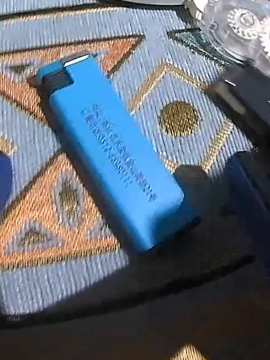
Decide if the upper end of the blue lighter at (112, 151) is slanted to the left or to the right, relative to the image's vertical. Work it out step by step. Ends: upper (55, 59); lower (171, 240)
Result: left
